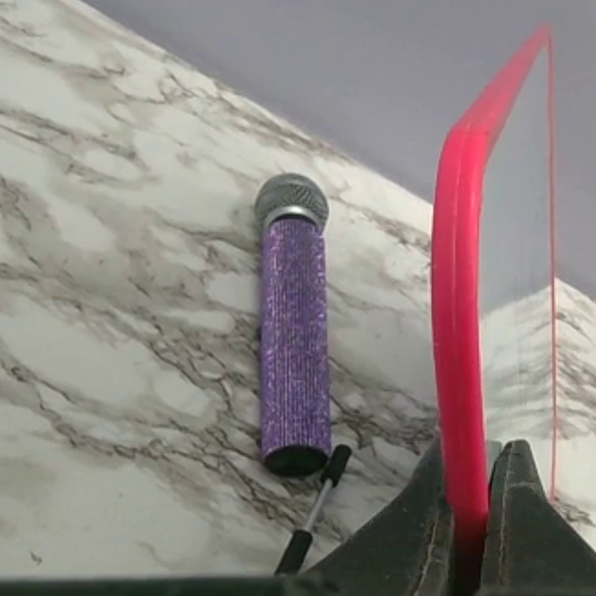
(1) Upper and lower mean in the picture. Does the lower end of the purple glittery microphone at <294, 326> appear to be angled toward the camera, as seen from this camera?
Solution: yes
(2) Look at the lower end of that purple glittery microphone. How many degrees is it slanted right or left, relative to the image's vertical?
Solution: 1° right
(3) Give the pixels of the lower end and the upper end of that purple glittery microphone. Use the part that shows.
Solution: <297, 475> and <291, 174>
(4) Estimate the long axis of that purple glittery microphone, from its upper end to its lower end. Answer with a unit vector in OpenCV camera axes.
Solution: [0.01, 0.72, -0.69]
